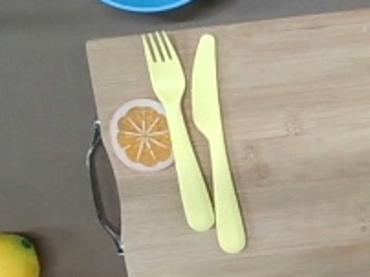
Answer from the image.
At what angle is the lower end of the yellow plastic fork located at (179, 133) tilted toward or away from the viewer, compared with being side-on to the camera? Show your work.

Ends: lower (202, 231); upper (156, 33)
Axis, upper to lower (right, down, forward): [0.21, 0.97, 0.11]
Result: away by 6 degrees

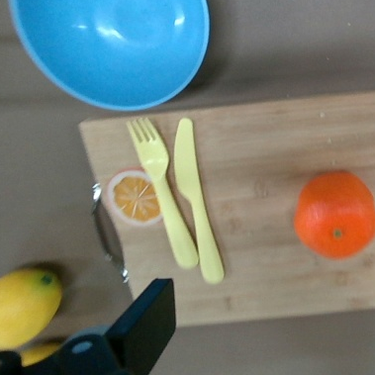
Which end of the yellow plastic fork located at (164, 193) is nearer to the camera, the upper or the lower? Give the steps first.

Ends: lower (189, 268); upper (140, 118)
Axis, upper to lower (right, down, forward): [0.27, 0.89, 0.36]
Result: upper

